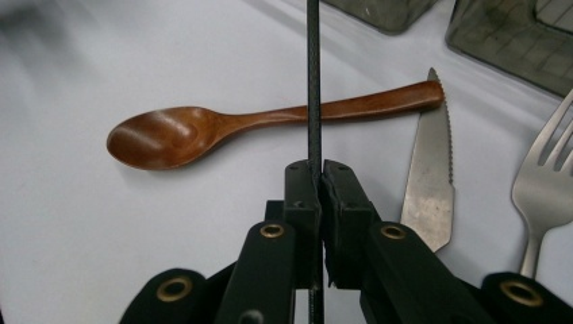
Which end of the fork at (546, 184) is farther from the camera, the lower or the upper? The upper end
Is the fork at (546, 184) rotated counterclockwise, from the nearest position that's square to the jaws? No
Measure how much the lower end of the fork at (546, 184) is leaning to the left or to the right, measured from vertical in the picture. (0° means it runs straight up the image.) 12° to the left
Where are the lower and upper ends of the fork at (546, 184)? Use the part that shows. (526, 275) and (567, 89)
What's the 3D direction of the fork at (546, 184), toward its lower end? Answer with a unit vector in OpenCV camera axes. x=-0.44, y=0.85, z=-0.29
